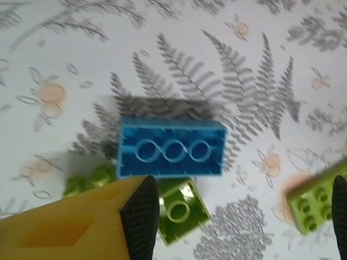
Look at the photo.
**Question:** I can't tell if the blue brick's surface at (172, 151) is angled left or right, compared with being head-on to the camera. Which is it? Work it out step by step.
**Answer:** Normal (right, down, forward): (0.20, 0.16, -0.97)
Result: right

